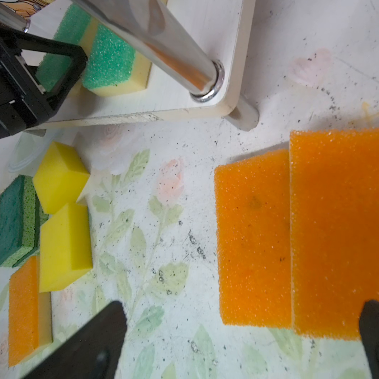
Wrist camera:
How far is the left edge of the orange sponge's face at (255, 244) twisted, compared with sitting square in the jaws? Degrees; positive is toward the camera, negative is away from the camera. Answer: -30
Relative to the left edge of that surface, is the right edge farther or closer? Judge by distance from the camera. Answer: Closer.
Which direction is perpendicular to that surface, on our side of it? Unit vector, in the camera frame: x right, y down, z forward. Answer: x=-0.66, y=-0.18, z=-0.73
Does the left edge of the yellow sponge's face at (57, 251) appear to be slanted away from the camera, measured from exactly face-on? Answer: Yep.
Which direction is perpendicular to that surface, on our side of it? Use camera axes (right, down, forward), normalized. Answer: x=-0.67, y=-0.16, z=-0.73
